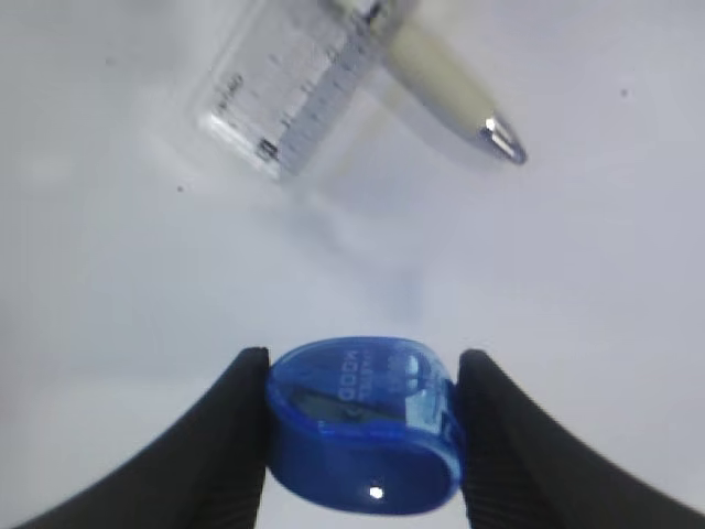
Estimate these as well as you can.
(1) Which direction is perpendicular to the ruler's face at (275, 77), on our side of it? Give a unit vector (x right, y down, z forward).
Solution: (-0.27, 0.29, -0.92)
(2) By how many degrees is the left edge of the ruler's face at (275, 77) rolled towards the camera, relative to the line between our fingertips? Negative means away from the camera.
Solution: -15
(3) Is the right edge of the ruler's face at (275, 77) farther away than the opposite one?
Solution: Nope.
